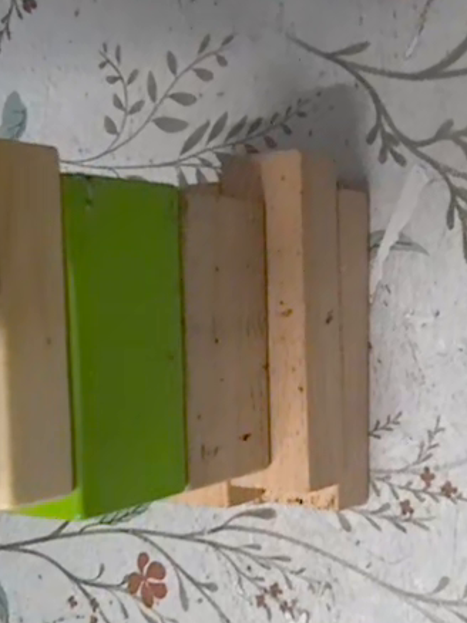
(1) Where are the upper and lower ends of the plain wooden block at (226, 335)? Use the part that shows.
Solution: (220, 186) and (231, 485)
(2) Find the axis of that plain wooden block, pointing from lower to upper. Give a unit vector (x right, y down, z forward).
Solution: x=-0.04, y=-1.00, z=-0.03
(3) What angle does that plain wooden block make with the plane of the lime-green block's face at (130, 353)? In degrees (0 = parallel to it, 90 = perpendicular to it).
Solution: 0°.
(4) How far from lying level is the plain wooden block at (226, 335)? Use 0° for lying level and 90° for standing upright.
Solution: 1°.
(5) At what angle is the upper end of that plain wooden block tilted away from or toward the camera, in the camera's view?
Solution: Toward by 3°.
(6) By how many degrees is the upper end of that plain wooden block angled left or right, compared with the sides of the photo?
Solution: Left by 2°.
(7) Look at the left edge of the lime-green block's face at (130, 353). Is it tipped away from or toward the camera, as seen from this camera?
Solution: Toward.
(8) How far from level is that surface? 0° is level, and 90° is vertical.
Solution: 90°.
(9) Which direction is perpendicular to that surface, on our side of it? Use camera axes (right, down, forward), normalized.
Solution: x=0.77, y=-0.01, z=-0.64
